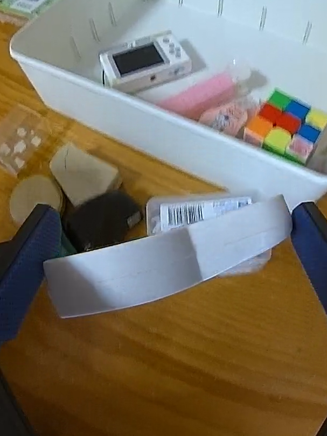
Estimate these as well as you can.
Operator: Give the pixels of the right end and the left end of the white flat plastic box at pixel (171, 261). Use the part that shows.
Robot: (290, 213) and (49, 296)
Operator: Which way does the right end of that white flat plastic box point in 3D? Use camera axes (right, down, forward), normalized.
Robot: x=0.93, y=-0.31, z=0.18
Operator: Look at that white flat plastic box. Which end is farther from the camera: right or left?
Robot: The right end.
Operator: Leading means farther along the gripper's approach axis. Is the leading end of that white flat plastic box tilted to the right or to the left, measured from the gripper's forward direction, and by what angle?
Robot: 70 deg to the right.
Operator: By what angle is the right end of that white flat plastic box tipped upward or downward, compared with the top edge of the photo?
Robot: 19 deg upward.
